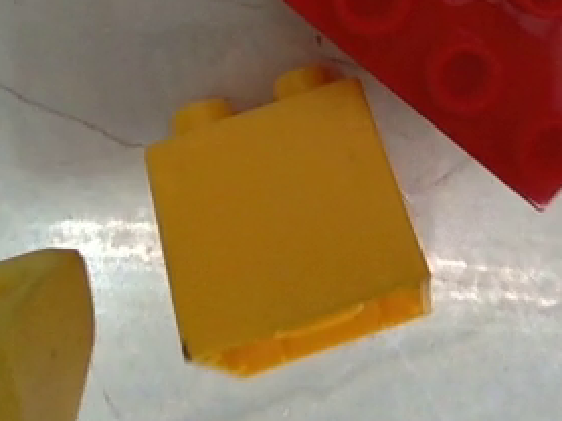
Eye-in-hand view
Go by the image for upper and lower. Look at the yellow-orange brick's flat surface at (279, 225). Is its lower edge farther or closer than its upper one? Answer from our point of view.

closer

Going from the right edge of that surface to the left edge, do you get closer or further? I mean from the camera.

further

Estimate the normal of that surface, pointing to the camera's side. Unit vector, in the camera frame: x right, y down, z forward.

(-0.17, -0.25, -0.95)

